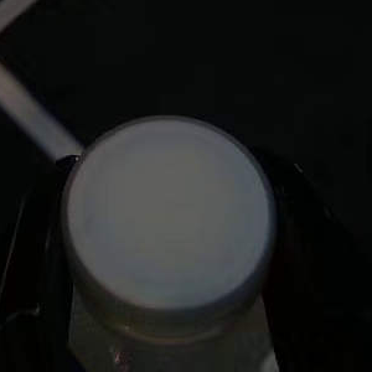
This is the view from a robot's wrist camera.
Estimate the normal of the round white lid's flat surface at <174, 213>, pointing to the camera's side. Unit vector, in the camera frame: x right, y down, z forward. [0.10, -0.40, -0.91]
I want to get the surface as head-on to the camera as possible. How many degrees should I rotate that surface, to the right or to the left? turn it to the left by 5°
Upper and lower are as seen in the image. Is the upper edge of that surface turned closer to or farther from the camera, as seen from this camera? farther from the camera
